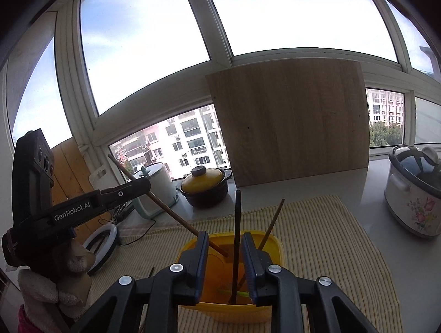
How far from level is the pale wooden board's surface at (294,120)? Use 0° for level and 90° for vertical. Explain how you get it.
Normal (right, down, forward): x=-0.16, y=0.36, z=-0.92
Up: x=-0.27, y=-0.89, z=-0.37
Result: 87 deg

